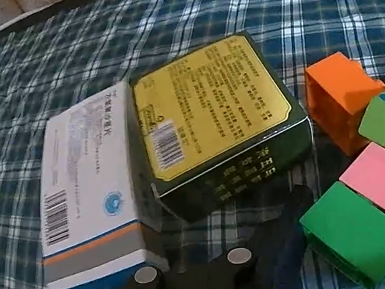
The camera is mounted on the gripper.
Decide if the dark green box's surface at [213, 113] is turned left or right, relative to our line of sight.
left
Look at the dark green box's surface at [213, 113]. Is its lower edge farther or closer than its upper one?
closer
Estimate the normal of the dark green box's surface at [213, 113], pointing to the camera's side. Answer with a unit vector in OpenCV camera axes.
(-0.33, -0.51, -0.79)
